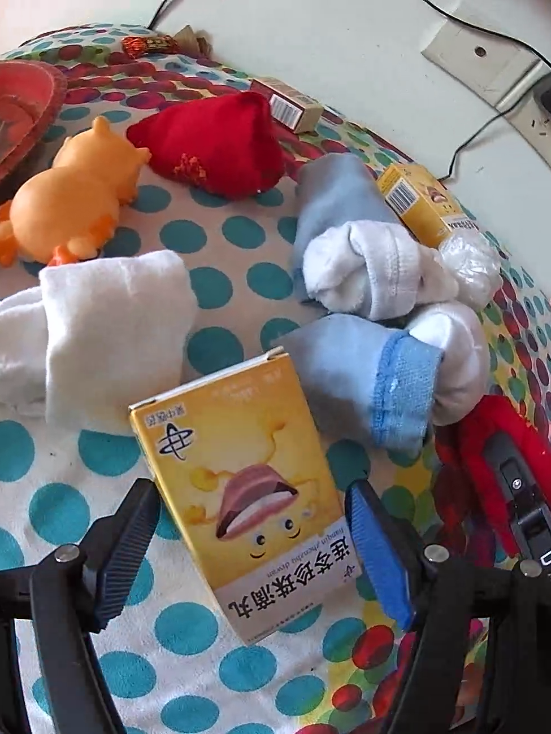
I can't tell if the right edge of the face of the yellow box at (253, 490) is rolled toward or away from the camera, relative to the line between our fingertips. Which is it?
Away.

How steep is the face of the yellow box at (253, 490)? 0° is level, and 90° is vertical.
12 degrees.

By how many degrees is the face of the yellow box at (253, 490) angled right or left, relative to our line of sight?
Right by 21 degrees.

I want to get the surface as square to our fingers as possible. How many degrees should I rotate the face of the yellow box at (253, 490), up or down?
Turn it down by 21 degrees.

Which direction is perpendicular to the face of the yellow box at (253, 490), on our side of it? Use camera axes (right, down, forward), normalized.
(0.40, -0.16, -0.90)

